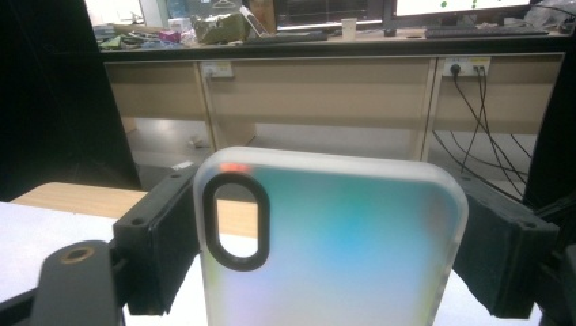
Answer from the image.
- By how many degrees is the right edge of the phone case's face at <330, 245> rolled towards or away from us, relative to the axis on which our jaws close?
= 6 degrees towards us.
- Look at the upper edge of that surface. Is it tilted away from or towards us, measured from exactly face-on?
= Towards us.
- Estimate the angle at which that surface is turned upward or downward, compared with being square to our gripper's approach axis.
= 2 degrees downward.
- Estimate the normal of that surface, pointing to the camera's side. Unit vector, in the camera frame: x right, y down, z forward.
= x=-0.10, y=0.34, z=-0.94
